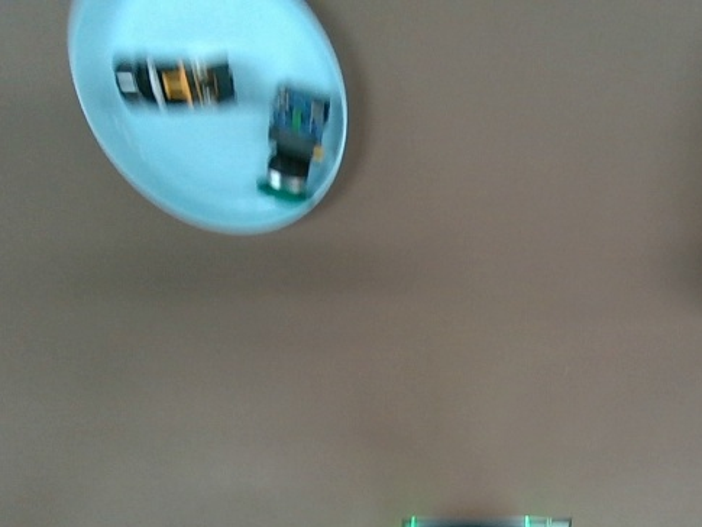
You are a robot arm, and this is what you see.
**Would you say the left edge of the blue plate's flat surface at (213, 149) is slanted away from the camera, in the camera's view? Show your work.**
Normal (right, down, forward): x=-0.18, y=0.39, z=-0.90
Result: Yes.

